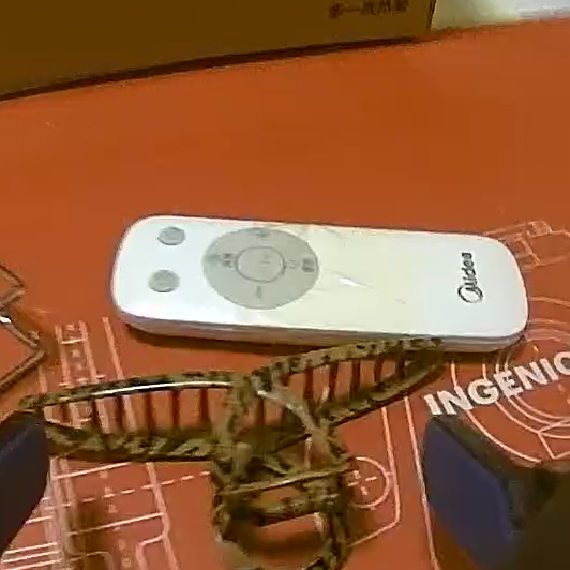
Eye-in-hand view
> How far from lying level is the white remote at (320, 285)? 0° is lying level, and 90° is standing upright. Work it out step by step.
Ends: right (529, 295); left (110, 273)
Axis, left to right (right, down, forward): (1.00, 0.05, 0.03)
Up: (0.06, -0.68, -0.73)
Result: 0 deg
